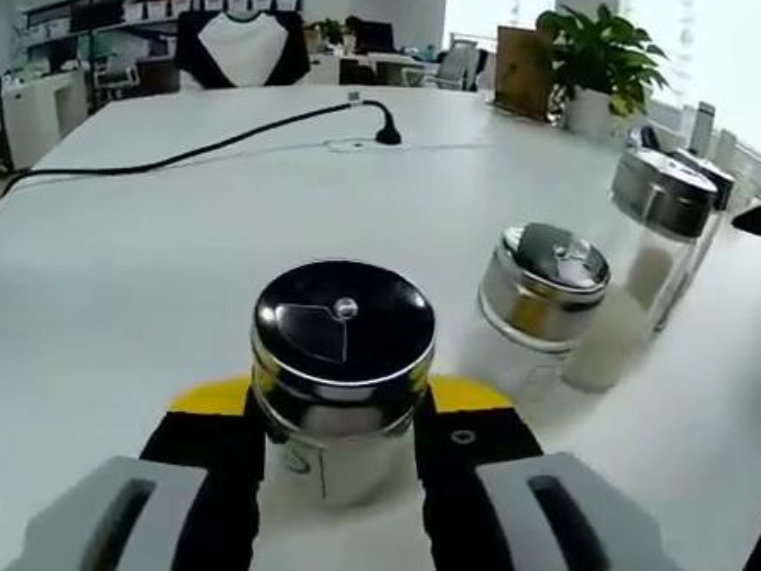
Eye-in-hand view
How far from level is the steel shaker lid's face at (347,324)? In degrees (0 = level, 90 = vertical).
7 degrees
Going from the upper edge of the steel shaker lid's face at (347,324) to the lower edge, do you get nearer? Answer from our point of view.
yep
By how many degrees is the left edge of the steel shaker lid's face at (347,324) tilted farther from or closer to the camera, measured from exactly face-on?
6 degrees closer to the camera
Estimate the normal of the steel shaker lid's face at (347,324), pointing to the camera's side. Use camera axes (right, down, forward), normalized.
(0.15, -0.68, -0.72)
